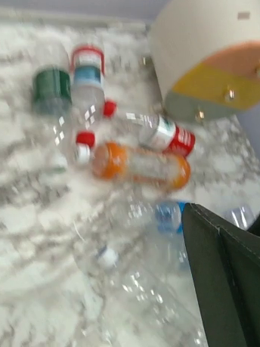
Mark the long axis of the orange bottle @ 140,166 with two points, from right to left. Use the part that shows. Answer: 190,175 and 92,157
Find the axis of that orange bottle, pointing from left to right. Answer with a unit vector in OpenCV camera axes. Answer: (0.83, 0.14, 0.54)
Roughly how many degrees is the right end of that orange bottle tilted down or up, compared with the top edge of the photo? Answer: Down by 11 deg.
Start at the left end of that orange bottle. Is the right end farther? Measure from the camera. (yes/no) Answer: Yes.
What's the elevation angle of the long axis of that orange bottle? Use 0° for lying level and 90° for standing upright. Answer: 1 deg.
